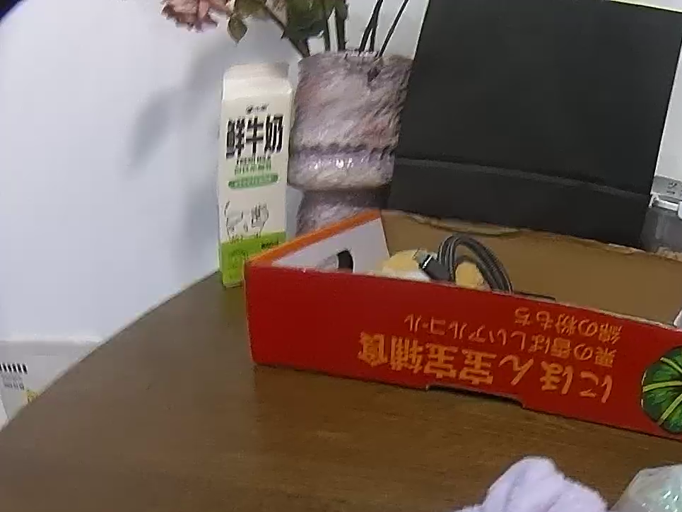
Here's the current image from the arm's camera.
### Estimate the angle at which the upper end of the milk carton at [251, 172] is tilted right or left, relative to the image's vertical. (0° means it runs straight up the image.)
3° right

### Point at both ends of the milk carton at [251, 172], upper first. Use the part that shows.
[261, 63] and [251, 282]

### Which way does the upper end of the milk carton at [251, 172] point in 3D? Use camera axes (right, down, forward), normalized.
x=-0.01, y=-0.98, z=-0.21

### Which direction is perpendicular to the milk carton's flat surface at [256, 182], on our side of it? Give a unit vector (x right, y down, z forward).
x=0.26, y=0.21, z=-0.94

